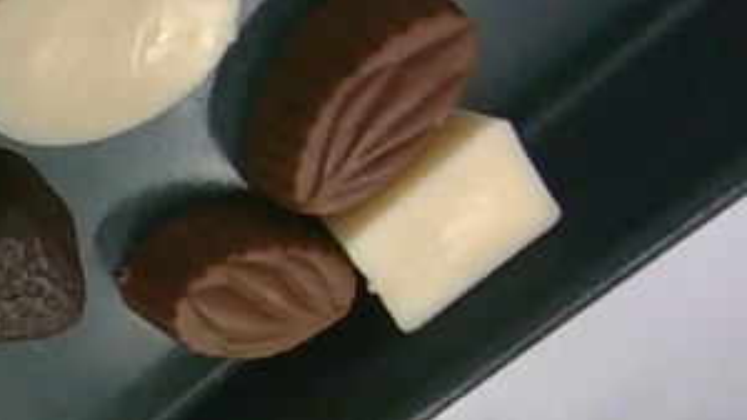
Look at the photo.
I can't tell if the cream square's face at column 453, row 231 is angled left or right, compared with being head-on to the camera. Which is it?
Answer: Right
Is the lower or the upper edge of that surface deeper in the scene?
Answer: Lower
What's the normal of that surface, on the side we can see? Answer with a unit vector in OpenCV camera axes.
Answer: (0.55, 0.49, -0.68)
